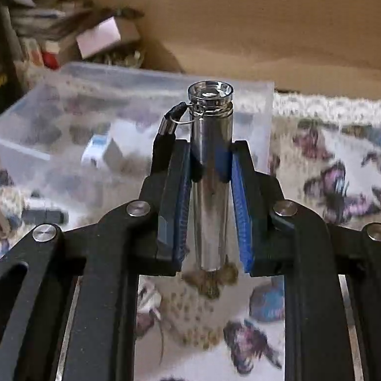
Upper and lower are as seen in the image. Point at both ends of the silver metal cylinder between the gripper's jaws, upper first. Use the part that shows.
column 212, row 80 and column 211, row 271

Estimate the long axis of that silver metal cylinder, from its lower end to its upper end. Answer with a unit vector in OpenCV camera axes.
(-0.02, -0.87, -0.50)

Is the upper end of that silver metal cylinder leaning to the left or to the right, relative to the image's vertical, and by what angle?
1° to the right

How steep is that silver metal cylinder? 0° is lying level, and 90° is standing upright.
69°

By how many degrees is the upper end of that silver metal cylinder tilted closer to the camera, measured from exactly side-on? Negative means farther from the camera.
30

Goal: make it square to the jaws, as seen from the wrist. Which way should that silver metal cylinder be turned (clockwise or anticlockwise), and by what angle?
0°

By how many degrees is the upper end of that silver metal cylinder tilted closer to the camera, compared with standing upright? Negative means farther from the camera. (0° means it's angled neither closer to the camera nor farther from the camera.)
-21

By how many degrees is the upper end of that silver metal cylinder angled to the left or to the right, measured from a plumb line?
0°

